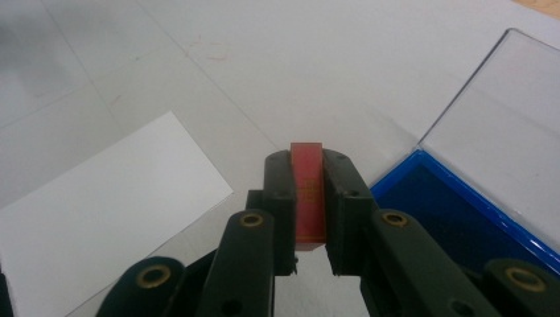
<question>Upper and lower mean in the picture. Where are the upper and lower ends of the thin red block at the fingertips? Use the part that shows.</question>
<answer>(x=307, y=142) and (x=312, y=250)</answer>
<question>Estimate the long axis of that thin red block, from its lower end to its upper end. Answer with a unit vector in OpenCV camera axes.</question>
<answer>[0.00, -0.89, 0.46]</answer>
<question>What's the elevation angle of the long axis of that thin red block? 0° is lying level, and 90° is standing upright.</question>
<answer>4 degrees.</answer>
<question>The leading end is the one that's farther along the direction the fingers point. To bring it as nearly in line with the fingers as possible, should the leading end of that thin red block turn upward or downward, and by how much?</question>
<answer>Turn it 45 degrees downward.</answer>
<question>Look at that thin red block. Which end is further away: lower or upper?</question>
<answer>The upper end.</answer>
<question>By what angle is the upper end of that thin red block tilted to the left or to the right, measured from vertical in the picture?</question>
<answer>3 degrees to the left.</answer>
